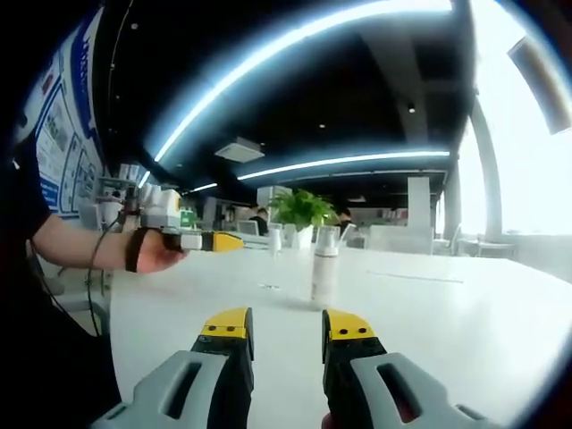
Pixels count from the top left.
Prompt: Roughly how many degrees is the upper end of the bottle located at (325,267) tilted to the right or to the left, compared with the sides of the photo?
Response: Right by 7°

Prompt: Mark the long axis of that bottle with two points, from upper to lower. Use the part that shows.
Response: (329,226) and (320,309)

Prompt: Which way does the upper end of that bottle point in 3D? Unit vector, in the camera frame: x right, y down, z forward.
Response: (0.10, -0.99, 0.09)

